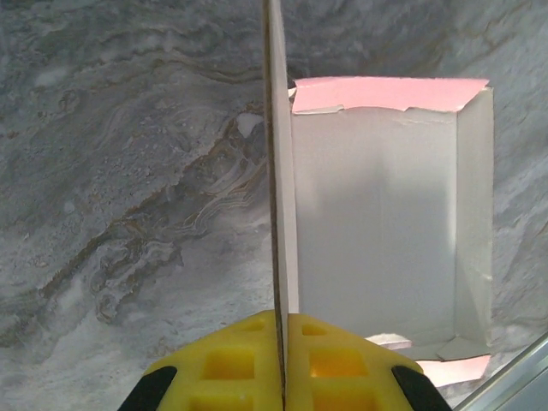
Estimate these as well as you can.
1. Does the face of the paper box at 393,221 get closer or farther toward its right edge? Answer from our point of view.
farther
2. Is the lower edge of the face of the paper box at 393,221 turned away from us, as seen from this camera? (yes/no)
yes
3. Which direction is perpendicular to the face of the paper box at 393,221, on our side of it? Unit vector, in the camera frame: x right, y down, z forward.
(0.08, 0.10, -0.99)
